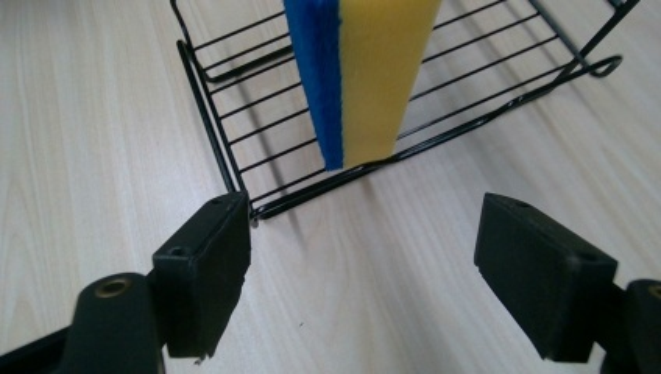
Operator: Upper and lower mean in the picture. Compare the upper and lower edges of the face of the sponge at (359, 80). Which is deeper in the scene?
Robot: Lower
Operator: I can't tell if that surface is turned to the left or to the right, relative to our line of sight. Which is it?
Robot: Right
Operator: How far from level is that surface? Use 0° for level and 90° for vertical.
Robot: 90 degrees
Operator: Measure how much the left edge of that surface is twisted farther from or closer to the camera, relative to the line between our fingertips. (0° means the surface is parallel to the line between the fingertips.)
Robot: Closer by 15 degrees
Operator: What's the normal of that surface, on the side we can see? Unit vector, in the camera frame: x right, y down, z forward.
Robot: (0.26, 0.91, -0.32)
